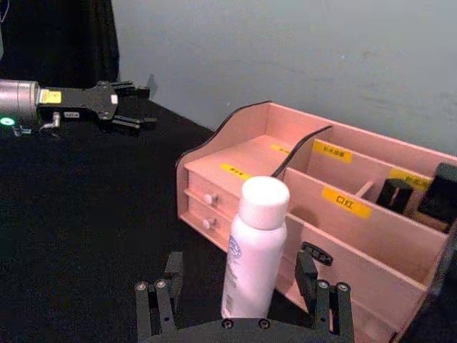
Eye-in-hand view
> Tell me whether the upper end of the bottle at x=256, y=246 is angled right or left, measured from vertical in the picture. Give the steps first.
Ends: upper x=269, y=177; lower x=242, y=323
Result: Right
